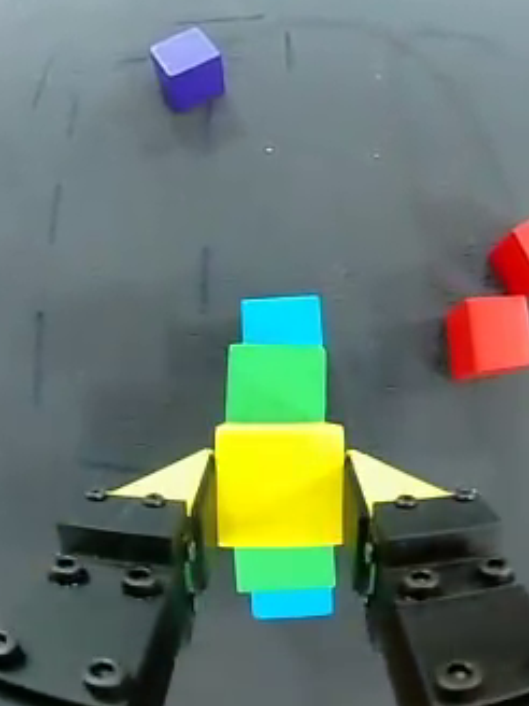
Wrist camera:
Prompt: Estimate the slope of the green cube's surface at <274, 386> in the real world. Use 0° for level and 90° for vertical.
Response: 1°.

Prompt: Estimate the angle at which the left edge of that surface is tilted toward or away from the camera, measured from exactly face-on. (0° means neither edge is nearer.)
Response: Away from the camera by 1°.

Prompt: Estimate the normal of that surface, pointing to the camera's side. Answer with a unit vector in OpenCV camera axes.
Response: (-0.04, -0.16, -0.99)

